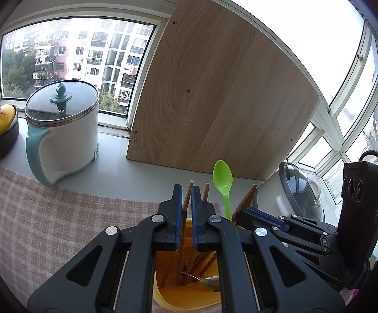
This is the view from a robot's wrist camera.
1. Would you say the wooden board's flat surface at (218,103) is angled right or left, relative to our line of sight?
Right.
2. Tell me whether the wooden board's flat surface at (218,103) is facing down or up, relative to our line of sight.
Down.
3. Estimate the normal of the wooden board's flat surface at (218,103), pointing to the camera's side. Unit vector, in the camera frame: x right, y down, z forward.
(0.20, 0.63, -0.75)
